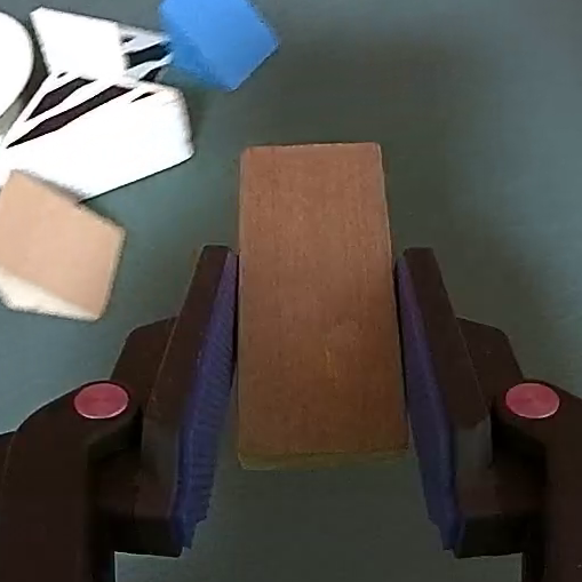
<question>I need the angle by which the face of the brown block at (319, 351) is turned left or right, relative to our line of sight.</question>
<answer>2 degrees right</answer>
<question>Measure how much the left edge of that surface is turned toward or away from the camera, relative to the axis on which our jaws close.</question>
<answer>1 degree toward</answer>
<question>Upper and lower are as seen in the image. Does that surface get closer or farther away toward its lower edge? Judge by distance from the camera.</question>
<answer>Closer</answer>
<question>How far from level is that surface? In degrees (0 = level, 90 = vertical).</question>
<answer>12 degrees</answer>
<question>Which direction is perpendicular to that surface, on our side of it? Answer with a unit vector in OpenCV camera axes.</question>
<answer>x=0.00, y=-0.28, z=-0.96</answer>
